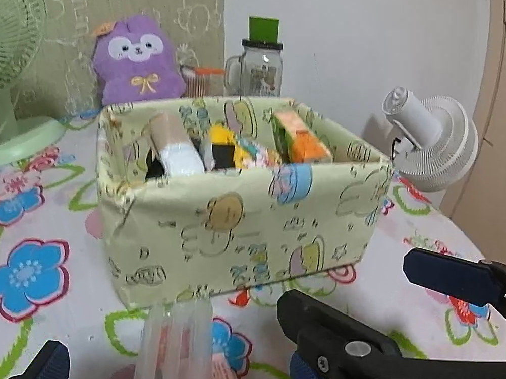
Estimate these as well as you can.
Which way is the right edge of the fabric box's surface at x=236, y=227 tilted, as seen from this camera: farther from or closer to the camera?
Farther
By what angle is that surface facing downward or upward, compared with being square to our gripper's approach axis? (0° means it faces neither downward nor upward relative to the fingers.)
31 degrees down
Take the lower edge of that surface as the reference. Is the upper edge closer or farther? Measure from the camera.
Closer
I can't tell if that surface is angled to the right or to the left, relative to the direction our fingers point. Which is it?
Right
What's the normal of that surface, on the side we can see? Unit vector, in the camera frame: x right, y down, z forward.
[0.41, 0.55, -0.73]
